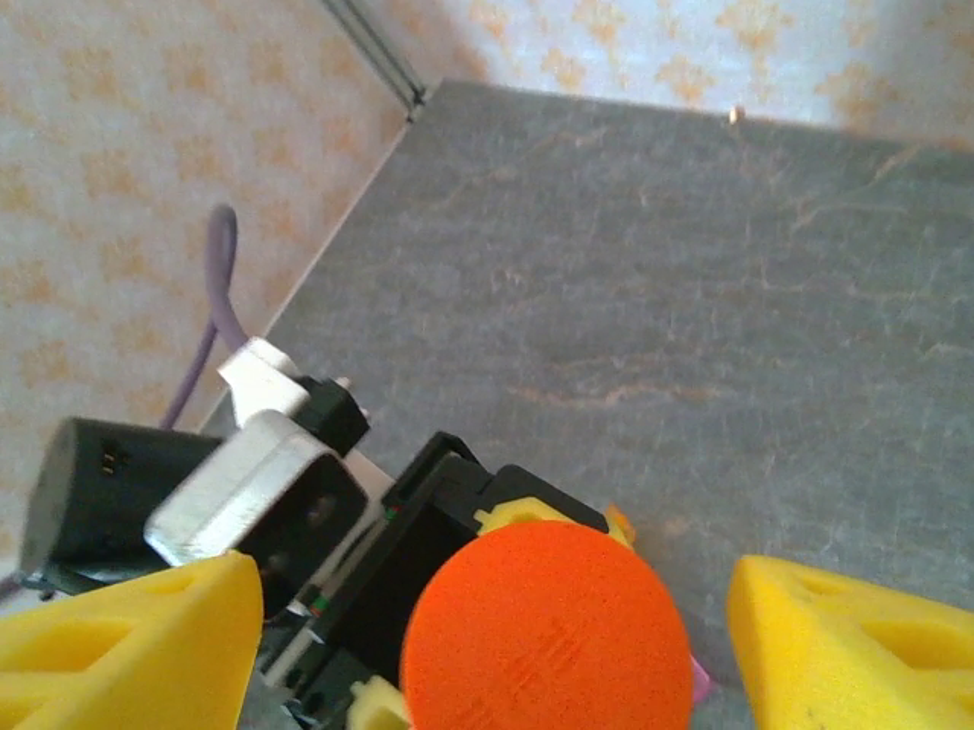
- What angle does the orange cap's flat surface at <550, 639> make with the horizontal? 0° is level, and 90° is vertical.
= 26 degrees
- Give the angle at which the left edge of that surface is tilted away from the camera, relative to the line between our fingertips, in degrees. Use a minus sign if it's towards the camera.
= 4
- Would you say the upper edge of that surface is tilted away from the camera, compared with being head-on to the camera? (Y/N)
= Y
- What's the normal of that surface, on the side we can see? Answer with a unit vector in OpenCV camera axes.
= (-0.08, -0.61, -0.79)
